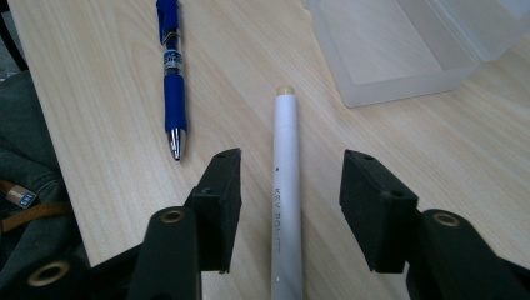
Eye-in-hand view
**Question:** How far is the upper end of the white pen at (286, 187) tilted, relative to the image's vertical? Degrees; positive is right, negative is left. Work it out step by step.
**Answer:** Ends: upper (285, 85); lower (286, 299)
Result: 0

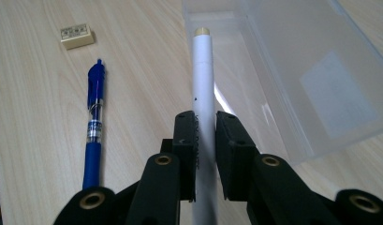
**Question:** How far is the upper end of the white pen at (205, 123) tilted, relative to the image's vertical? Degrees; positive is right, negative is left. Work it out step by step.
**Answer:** Ends: upper (201, 27); lower (208, 224)
Result: -2

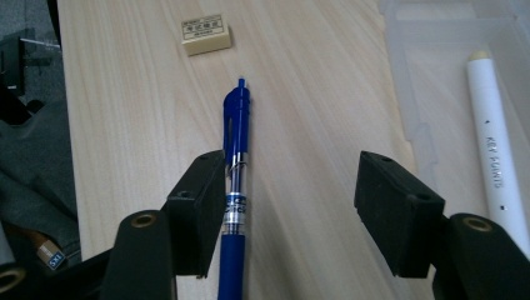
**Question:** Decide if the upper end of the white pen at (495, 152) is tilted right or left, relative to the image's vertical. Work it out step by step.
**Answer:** Ends: upper (481, 53); lower (512, 257)
Result: left

